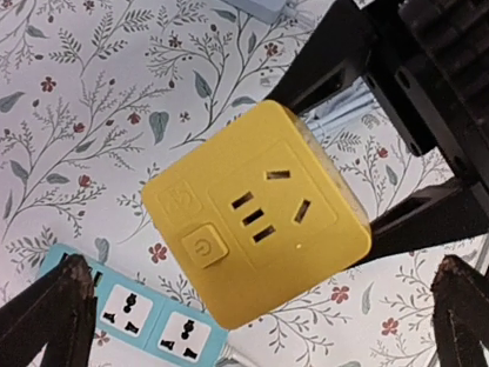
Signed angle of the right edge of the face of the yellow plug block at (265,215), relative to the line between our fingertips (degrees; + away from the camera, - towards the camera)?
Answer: -13
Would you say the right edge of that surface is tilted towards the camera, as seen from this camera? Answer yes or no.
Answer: Yes.
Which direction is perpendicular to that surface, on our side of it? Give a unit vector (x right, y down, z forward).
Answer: (-0.27, 0.03, -0.96)
